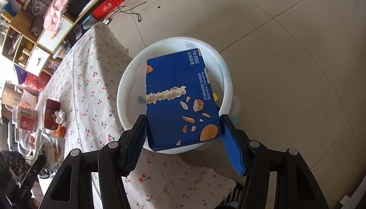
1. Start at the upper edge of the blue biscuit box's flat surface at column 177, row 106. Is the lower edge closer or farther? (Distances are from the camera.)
Closer
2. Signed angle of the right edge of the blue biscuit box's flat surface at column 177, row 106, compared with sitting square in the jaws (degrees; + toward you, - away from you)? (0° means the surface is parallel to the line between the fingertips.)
8
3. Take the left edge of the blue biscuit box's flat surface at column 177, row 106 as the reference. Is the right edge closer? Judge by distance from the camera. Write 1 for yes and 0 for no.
1
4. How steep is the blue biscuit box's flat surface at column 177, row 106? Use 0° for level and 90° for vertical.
14 degrees
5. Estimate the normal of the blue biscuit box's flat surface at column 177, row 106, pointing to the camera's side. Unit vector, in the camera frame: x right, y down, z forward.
(-0.14, -0.35, -0.93)
